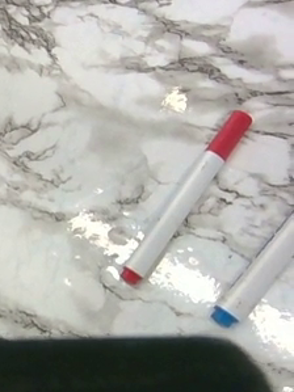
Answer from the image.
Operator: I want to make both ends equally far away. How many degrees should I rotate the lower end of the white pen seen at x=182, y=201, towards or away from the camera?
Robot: turn it 14 deg away from the camera
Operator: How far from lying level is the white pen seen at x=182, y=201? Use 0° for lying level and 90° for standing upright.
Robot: 0 deg
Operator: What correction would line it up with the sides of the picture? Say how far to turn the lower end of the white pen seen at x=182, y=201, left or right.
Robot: turn it 34 deg right
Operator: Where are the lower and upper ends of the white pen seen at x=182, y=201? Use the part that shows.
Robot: x=127, y=282 and x=243, y=112
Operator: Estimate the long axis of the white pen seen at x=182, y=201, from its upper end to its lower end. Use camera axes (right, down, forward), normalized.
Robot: [-0.51, 0.83, -0.21]
